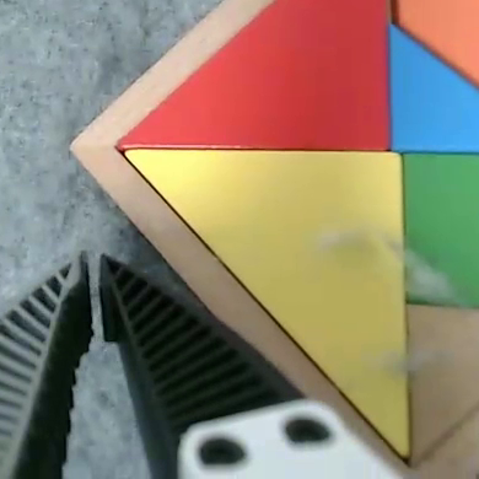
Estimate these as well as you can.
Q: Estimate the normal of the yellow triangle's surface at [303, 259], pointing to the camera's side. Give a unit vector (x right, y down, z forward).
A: x=-0.07, y=-0.07, z=-1.00
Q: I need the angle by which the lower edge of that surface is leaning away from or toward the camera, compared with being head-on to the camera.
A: 2 degrees toward
